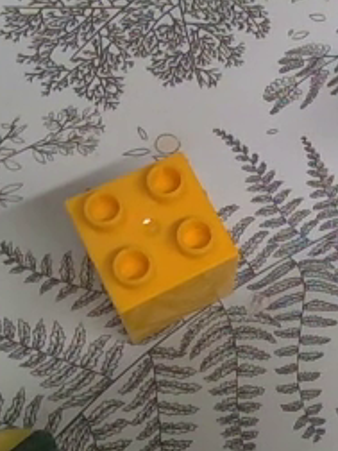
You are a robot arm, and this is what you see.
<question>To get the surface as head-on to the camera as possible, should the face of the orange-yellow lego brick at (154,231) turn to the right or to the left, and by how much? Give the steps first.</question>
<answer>Normal (right, down, forward): [-0.04, -0.31, -0.95]
Result: Turn it right by 4 deg</answer>
